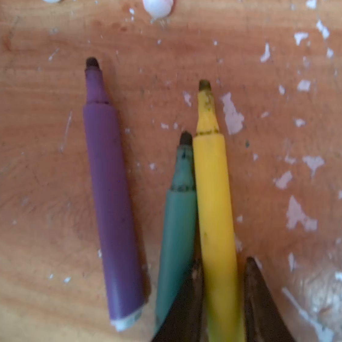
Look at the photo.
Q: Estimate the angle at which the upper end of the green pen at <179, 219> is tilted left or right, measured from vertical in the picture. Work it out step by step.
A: Ends: upper <189, 132>; lower <166, 333>
Result: 7° right.
